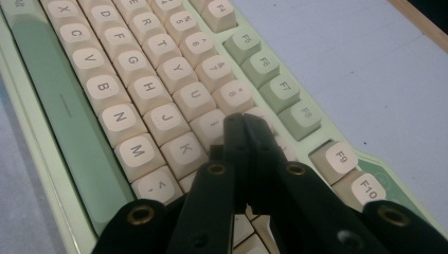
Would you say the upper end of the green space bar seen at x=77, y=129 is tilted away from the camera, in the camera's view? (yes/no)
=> Yes.
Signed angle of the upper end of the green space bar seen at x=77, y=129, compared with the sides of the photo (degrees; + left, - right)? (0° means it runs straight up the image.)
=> 25
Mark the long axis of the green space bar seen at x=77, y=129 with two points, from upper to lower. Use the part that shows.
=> x=25, y=20 and x=120, y=221
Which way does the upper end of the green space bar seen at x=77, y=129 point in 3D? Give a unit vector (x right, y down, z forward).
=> (-0.55, -0.79, 0.26)
